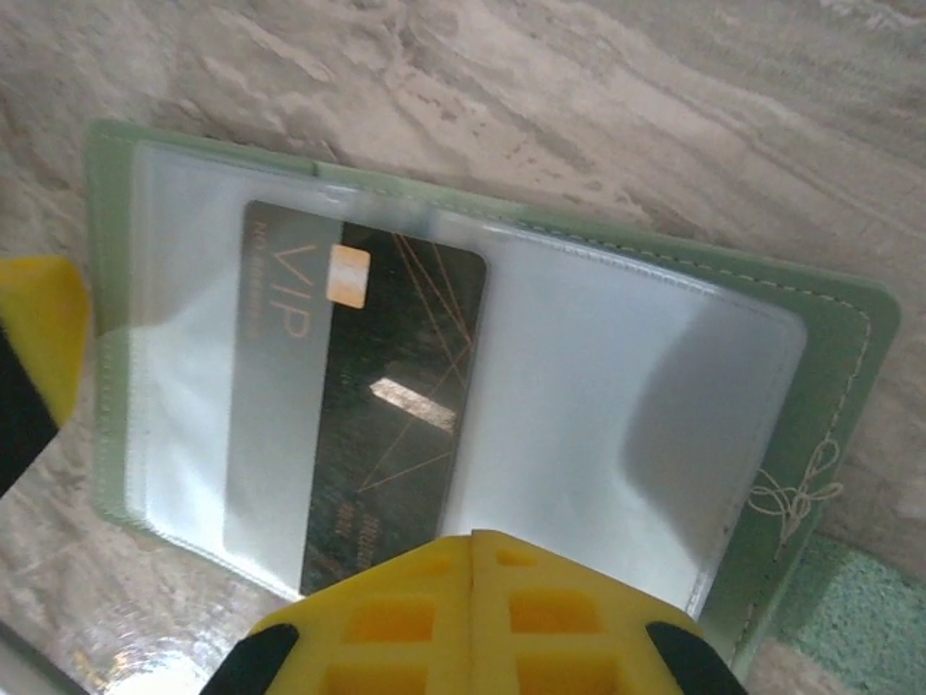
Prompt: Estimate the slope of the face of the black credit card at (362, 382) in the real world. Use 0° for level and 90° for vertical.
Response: 0 deg

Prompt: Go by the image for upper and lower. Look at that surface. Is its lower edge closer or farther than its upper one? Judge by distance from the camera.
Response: farther

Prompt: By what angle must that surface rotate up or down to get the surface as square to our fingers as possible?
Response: turn it 14 deg down

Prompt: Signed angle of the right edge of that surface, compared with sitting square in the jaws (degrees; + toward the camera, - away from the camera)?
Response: 23

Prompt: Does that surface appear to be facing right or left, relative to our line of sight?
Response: left

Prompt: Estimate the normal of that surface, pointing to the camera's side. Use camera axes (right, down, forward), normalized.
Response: (-0.39, 0.19, -0.90)

